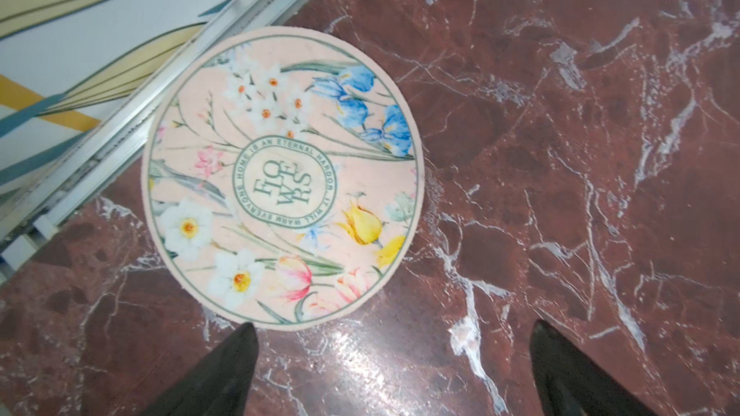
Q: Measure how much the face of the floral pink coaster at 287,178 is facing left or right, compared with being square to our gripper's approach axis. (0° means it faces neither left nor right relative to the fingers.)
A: Right by 3 deg
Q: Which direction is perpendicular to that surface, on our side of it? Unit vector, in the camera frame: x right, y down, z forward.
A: [-0.04, 0.12, -0.99]
